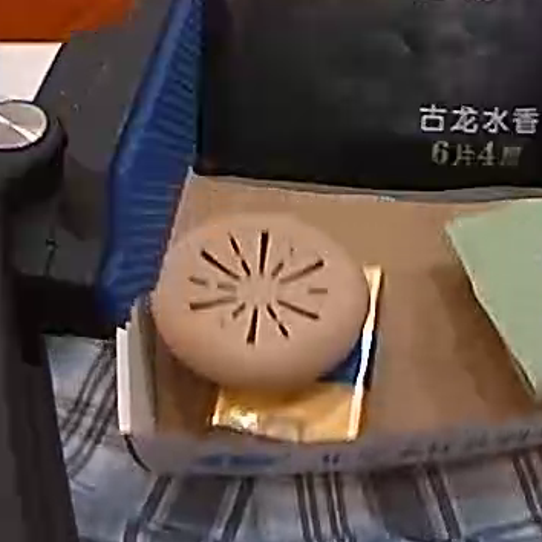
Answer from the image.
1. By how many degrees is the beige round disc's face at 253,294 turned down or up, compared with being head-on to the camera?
up by 32°
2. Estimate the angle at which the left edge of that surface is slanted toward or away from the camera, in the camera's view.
away by 4°
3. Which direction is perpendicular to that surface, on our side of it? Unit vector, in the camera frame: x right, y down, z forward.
[-0.04, -0.55, -0.83]
